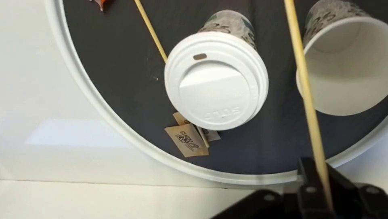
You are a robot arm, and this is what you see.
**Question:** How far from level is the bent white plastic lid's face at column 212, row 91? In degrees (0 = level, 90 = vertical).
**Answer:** 3 deg

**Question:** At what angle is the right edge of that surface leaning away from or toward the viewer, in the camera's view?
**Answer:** toward the viewer by 8 deg

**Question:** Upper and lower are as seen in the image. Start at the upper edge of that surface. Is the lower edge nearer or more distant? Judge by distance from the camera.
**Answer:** more distant

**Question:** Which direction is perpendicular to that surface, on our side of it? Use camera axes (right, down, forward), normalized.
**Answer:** x=-0.16, y=0.52, z=-0.84

